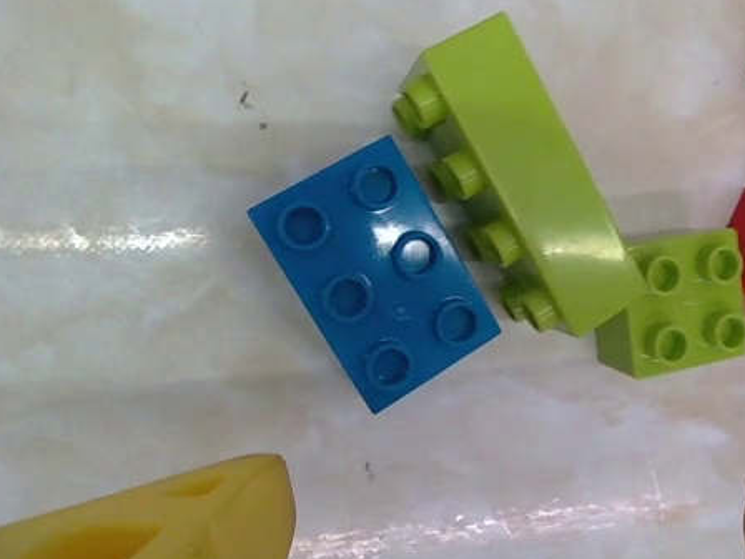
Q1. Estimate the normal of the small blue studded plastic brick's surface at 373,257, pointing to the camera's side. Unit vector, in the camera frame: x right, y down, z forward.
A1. x=0.06, y=0.10, z=-0.99

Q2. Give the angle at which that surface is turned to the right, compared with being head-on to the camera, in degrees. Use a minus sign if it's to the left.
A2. 3

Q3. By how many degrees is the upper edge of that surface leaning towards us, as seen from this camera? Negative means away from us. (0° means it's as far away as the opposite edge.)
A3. 4

